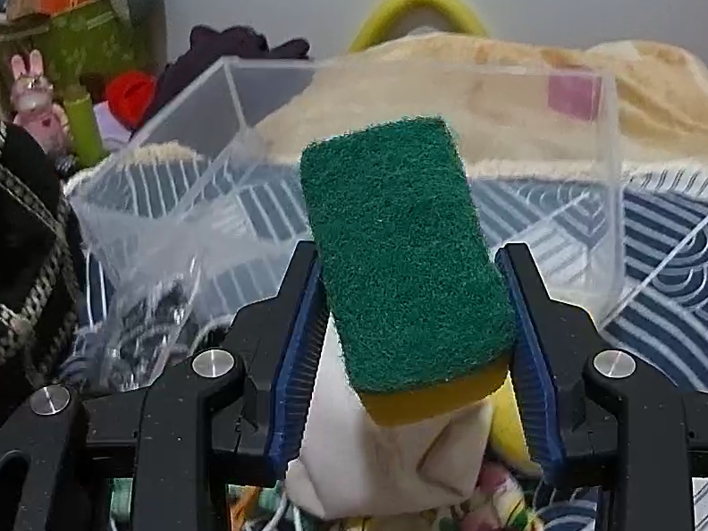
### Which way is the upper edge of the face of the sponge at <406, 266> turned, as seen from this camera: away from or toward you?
Away.

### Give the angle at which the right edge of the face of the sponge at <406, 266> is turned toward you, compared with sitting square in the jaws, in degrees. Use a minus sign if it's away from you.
6

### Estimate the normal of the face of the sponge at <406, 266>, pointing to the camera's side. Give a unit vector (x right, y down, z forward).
x=-0.18, y=-0.33, z=-0.92

